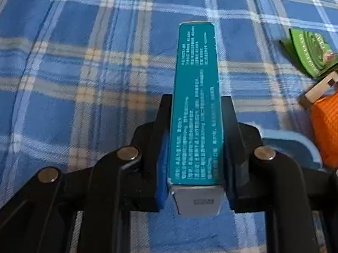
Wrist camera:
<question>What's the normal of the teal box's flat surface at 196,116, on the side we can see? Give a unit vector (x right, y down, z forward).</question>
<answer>(-0.13, -0.53, -0.84)</answer>
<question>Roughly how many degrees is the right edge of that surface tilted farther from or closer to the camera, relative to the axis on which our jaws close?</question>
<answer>Closer by 3°.</answer>
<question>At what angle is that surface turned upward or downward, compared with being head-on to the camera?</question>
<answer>Up by 34°.</answer>
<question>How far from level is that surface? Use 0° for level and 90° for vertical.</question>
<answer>17°.</answer>
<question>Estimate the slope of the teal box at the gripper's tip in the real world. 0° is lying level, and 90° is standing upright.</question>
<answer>7°.</answer>
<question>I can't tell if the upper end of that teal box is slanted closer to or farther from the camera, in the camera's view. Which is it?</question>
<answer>Farther.</answer>
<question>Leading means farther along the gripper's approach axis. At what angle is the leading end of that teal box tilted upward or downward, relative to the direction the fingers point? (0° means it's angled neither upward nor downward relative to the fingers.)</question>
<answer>Up by 24°.</answer>
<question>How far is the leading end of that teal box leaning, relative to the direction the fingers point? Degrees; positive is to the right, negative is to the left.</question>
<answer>0</answer>
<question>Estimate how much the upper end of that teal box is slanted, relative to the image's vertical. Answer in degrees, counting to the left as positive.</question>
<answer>0</answer>
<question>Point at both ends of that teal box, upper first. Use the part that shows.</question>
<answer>196,22 and 195,216</answer>
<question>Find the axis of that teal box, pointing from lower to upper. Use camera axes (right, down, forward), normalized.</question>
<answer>(0.07, -0.86, 0.51)</answer>
